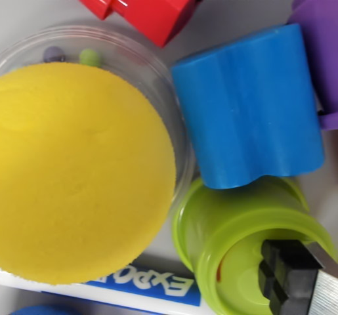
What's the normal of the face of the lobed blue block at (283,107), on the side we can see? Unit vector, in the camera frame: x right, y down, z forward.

(-0.01, 0.29, -0.96)

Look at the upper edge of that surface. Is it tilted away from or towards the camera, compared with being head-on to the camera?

Towards.

